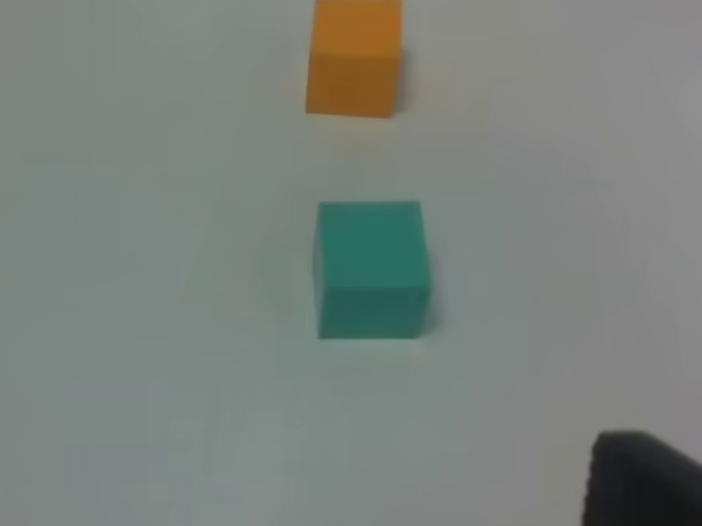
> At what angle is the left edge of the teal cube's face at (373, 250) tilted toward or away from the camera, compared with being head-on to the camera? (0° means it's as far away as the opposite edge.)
Toward by 8°.
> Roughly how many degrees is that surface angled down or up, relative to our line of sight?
Up by 36°.
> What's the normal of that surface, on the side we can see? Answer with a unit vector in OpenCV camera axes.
(0.10, -0.57, -0.81)
